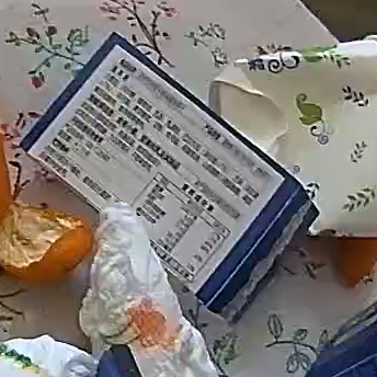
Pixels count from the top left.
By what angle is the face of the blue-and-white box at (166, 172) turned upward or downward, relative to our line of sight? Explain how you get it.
Normal (right, down, forward): (0.11, -0.10, -0.99)
Result: up by 7 deg

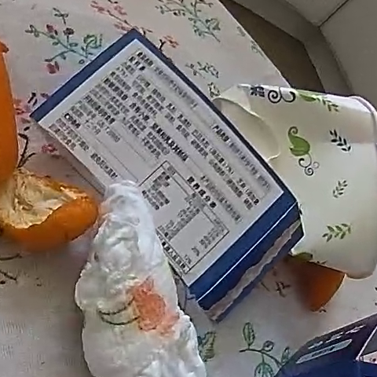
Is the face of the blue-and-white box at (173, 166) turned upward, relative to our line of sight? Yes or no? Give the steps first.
Normal (right, down, forward): (0.24, -0.18, -0.95)
Result: yes

